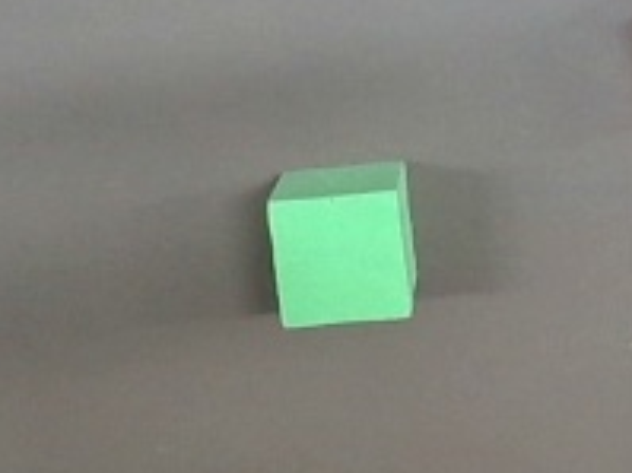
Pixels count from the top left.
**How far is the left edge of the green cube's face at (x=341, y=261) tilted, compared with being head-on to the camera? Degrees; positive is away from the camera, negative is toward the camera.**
3

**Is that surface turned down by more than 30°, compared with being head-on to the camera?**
No.

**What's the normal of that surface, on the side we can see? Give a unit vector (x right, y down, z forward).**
[-0.07, 0.27, -0.96]

